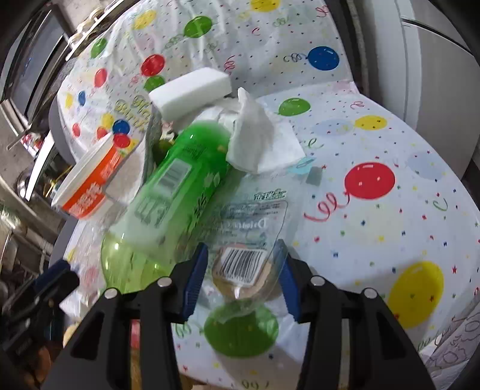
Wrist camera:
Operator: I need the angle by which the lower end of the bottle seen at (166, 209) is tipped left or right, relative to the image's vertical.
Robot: left by 32°
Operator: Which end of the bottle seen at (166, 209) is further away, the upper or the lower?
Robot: the upper end
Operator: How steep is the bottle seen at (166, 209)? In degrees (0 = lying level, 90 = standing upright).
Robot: 2°
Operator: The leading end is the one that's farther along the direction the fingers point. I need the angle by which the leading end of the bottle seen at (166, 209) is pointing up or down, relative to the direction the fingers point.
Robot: up by 41°
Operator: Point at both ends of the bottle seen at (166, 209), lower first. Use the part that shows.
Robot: (120, 295) and (223, 127)
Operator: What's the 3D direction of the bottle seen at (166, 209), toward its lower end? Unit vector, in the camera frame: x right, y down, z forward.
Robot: x=-0.34, y=0.76, z=-0.56
